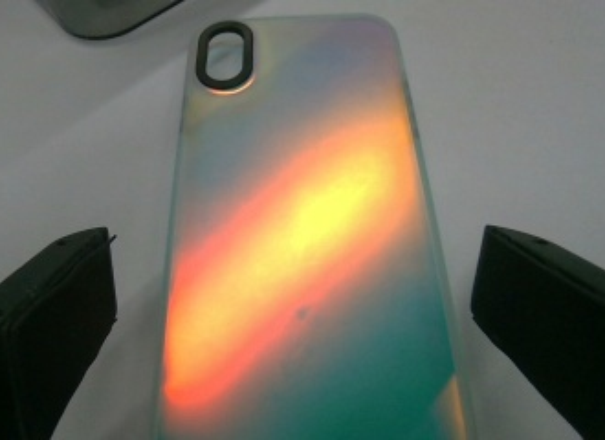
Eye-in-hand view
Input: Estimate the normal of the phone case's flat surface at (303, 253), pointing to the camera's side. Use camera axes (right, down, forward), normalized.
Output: x=0.07, y=-0.42, z=-0.90
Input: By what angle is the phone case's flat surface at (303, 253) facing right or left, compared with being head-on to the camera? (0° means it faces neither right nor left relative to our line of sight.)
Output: 5° right
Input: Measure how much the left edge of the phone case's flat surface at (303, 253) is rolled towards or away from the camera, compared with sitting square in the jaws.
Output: 3° away
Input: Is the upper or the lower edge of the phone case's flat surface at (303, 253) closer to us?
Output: lower
